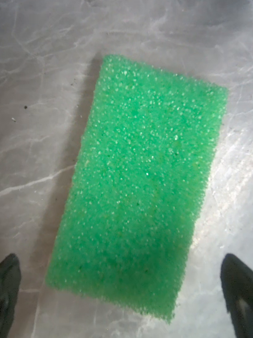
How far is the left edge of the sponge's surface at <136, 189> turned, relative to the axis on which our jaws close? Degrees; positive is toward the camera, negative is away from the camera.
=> -1
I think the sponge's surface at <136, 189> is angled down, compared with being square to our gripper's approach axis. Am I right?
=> no
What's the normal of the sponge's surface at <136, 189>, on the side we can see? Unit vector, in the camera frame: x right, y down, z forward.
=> x=0.02, y=0.05, z=-1.00
